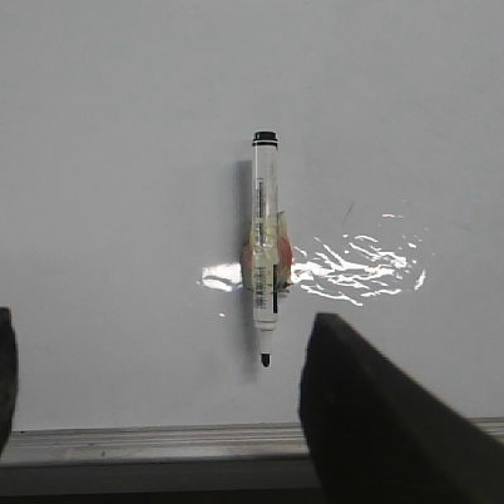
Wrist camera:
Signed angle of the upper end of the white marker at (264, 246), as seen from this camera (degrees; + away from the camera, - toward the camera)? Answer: -1
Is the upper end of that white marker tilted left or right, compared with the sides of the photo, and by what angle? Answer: 0 degrees.
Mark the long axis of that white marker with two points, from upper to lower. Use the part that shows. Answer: (265, 132) and (264, 366)
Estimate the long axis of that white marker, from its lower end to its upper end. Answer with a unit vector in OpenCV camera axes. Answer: [0.02, -1.00, -0.02]
